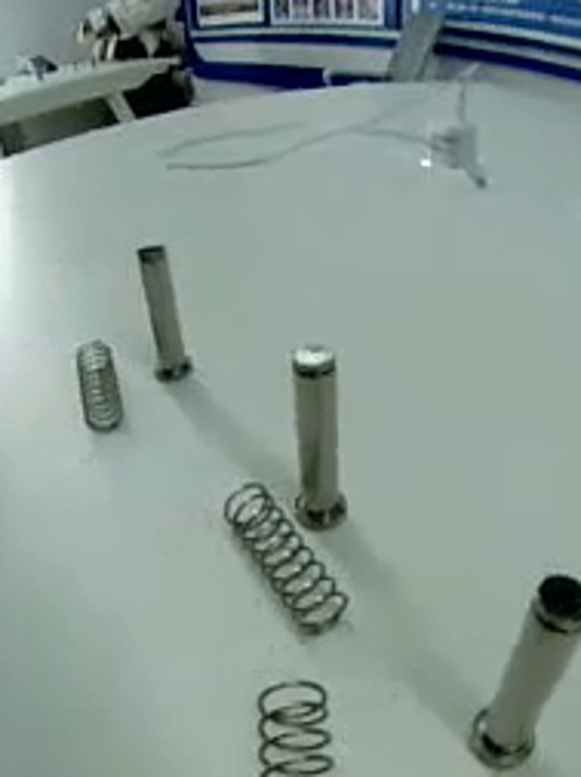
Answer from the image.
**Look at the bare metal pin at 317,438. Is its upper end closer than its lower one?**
yes

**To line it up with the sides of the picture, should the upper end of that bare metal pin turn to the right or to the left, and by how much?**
turn it right by 3°

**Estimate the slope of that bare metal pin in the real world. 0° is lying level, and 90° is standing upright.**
89°

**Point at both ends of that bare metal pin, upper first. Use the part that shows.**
313,347 and 321,529

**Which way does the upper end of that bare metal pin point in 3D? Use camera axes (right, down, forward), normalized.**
x=-0.06, y=-0.82, z=-0.57

